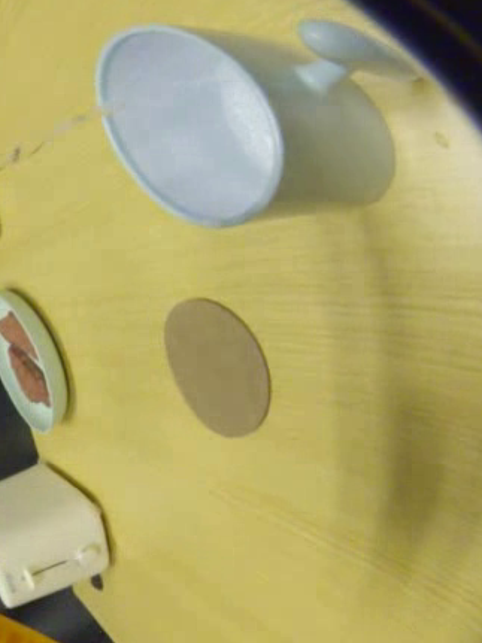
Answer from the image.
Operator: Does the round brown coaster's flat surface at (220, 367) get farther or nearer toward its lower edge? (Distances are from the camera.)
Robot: Farther
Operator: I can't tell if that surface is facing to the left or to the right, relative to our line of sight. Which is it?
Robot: To the left
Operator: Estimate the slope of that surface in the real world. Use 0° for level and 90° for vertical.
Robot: 0 degrees
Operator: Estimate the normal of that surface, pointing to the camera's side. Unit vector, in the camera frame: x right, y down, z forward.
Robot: (-0.65, 0.24, -0.72)
